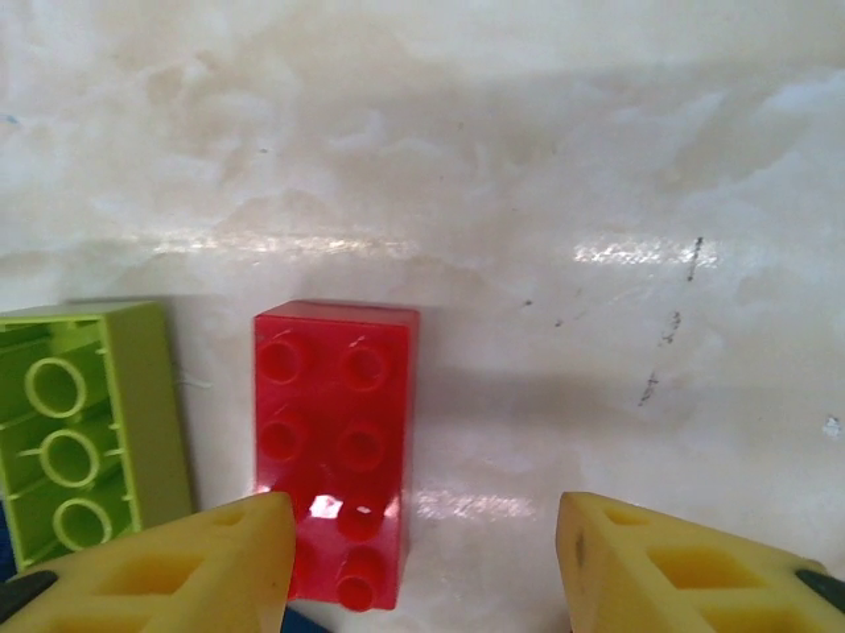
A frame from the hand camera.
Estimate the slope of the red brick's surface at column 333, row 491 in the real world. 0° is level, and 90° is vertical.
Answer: 2°
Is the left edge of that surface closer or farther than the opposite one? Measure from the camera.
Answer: Farther
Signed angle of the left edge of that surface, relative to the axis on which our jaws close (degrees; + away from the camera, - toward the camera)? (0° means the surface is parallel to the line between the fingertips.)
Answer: 5
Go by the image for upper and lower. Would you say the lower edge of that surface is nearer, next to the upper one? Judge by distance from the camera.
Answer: No
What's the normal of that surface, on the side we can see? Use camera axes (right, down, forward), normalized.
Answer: (-0.09, 0.14, -0.99)
